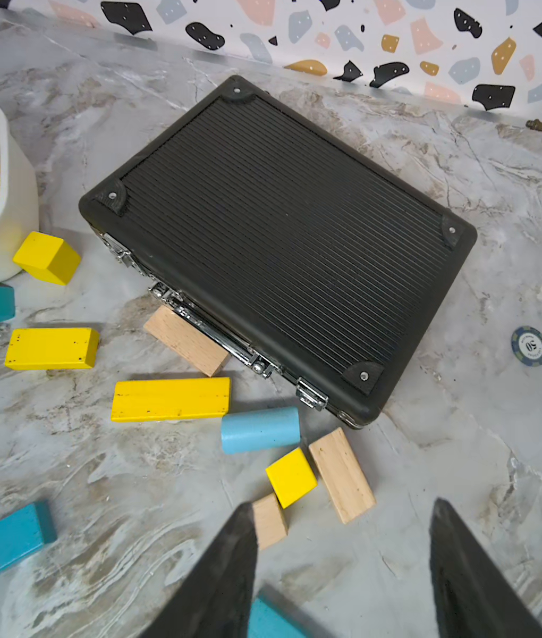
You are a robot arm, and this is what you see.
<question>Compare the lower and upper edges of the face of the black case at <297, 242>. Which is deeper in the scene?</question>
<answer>The upper edge</answer>
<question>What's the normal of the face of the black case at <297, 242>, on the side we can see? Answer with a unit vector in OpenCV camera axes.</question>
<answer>(-0.05, -0.38, -0.93)</answer>
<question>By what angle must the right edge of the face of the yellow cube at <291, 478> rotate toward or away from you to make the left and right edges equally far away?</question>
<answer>Turn it 1 deg away from me</answer>
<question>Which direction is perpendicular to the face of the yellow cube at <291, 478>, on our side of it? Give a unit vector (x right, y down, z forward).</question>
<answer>(-0.07, -0.36, -0.93)</answer>
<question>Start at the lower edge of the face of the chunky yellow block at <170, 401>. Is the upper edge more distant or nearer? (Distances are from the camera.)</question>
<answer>More distant</answer>
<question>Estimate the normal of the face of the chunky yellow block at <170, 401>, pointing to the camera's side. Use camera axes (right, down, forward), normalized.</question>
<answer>(-0.06, -0.39, -0.92)</answer>
